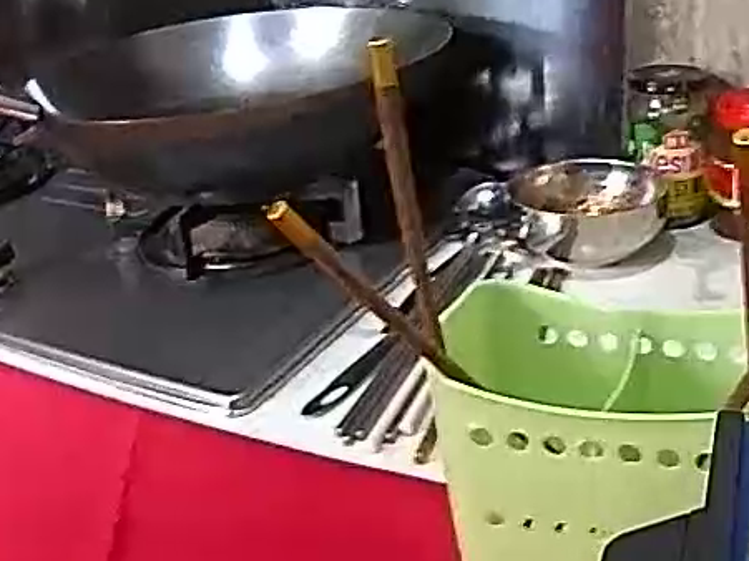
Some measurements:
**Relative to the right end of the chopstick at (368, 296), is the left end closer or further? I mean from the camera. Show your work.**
Ends: left (267, 205); right (472, 384)
Axis, right to left (right, down, forward): x=-0.60, y=-0.52, z=-0.62
Result: closer

